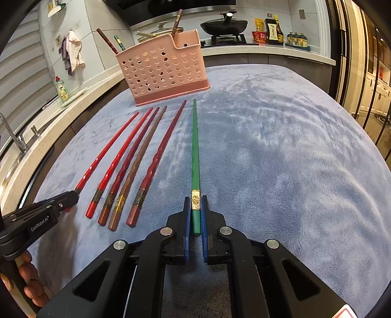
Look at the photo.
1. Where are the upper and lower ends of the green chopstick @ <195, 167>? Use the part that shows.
<194, 98> and <196, 236>
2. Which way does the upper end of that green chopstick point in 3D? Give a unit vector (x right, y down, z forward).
x=-0.01, y=-0.69, z=0.72
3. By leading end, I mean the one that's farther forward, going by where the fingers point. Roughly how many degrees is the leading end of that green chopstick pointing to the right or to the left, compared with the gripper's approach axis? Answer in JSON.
{"direction": "left", "degrees": 1}
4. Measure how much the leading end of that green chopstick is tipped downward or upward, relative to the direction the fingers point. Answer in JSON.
{"direction": "up", "degrees": 31}
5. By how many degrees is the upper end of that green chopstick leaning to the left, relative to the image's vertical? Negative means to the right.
1
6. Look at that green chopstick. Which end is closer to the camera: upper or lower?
the lower end
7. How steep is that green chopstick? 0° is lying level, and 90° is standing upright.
1 degree
